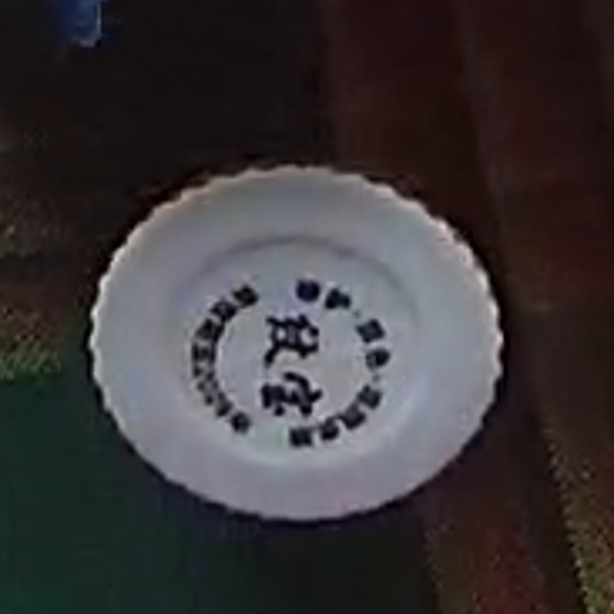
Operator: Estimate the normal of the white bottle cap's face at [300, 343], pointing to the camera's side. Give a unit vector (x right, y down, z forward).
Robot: x=-0.01, y=0.11, z=-0.99
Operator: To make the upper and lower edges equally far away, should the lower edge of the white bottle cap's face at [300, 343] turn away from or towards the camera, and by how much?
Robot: turn it towards the camera by 7 degrees
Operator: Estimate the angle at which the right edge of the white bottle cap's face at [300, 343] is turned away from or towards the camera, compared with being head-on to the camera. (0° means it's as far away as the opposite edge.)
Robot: towards the camera by 1 degree
